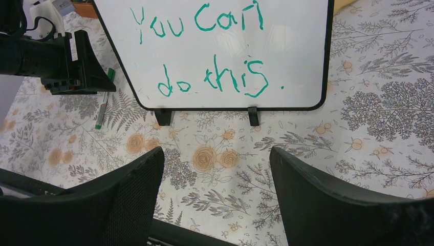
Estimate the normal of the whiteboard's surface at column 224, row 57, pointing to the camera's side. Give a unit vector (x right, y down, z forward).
x=-0.30, y=0.59, z=-0.75

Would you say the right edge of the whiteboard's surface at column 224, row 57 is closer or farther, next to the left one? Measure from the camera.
Closer

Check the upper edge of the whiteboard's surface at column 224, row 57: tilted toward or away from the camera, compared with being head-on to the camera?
Toward

